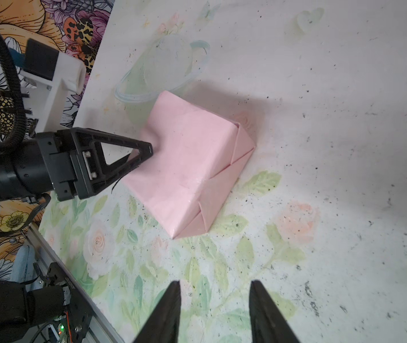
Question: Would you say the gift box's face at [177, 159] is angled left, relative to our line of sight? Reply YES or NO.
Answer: YES

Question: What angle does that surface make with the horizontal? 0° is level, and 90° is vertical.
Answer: 2°

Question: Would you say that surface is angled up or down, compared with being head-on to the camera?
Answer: up

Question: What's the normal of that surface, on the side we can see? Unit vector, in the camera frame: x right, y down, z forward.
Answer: [-0.51, -0.22, -0.83]

